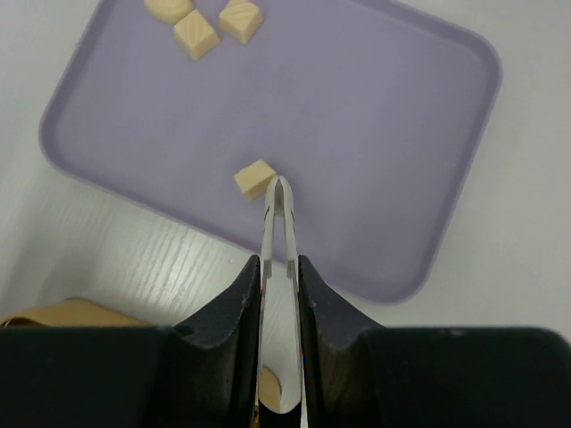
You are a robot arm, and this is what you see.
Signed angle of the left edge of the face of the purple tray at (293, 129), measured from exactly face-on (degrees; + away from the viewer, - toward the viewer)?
-2
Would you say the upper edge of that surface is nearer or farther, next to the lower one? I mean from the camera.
Farther
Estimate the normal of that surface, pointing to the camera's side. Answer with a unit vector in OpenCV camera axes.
x=0.01, y=-0.09, z=-1.00
